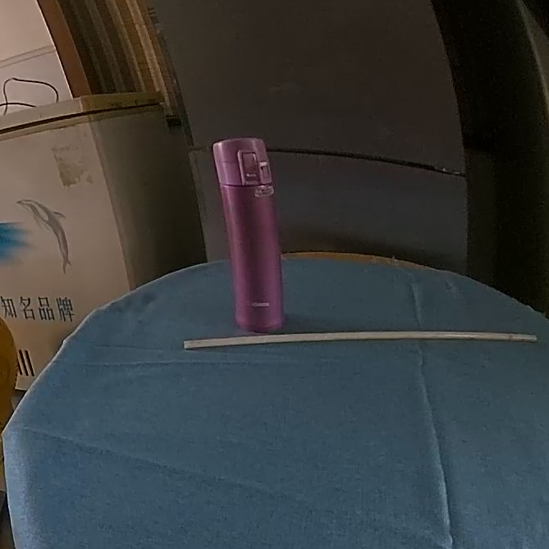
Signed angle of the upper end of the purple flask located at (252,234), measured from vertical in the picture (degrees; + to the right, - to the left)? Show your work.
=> Ends: upper (235,138); lower (261,331)
Result: -8
